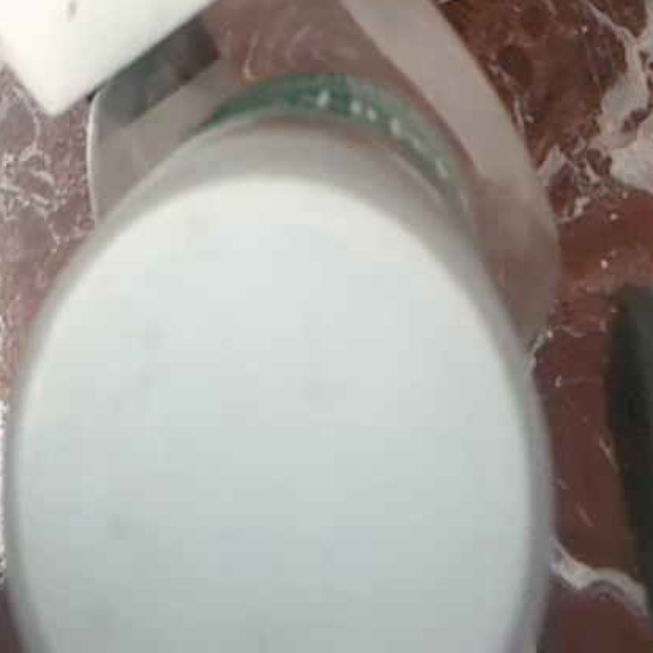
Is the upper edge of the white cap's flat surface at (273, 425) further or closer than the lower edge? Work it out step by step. Normal (right, down, forward): [-0.03, 0.31, -0.95]
Result: closer
